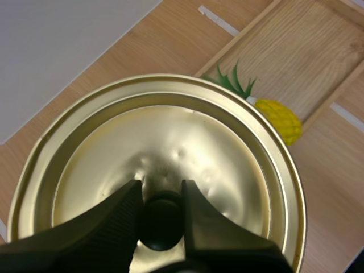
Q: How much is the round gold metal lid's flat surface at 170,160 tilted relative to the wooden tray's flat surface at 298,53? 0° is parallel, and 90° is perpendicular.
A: 11°
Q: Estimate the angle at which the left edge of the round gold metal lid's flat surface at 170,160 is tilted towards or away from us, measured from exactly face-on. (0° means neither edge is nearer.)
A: 4° away from us
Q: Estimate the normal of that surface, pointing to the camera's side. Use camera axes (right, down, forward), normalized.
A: [-0.03, -0.05, -1.00]
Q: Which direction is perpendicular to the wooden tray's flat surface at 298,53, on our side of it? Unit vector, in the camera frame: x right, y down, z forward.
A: [-0.10, -0.22, -0.97]
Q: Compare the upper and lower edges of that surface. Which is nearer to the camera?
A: The lower edge
